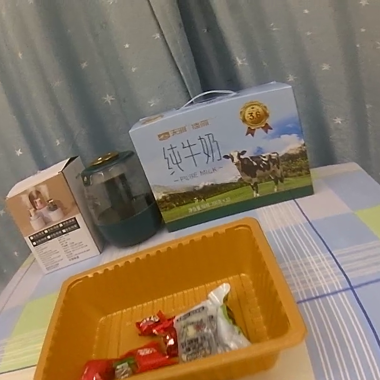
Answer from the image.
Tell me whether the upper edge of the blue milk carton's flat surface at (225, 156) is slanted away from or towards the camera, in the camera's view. towards
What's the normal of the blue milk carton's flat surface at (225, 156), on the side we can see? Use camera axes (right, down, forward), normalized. [-0.03, 0.31, -0.95]
